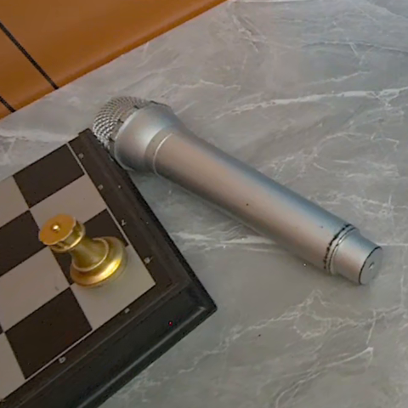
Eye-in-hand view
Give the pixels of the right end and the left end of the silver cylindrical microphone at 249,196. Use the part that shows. 376,269 and 100,110
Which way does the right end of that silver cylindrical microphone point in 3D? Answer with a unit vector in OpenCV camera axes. (0.67, 0.44, -0.60)
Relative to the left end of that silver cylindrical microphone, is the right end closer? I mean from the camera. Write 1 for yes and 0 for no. 1
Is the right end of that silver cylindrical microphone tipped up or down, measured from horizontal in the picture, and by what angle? Down by 30 degrees.
